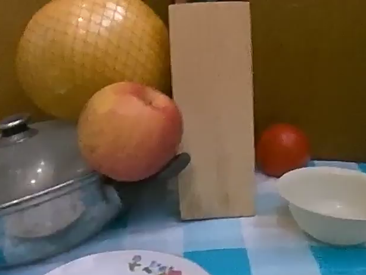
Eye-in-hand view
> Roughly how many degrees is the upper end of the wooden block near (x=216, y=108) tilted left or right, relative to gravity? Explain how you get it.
Ends: upper (x=206, y=1); lower (x=225, y=217)
Axis, lower to upper (right, down, forward): [-0.11, -0.99, -0.06]
Up: [-0.11, -0.96, -0.24]
Result: left by 1°
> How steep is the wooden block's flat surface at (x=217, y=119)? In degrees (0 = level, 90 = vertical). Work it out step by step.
Normal (right, down, forward): [-0.01, 0.07, -1.00]
Up: [-0.11, -0.96, -0.24]
Result: 80°
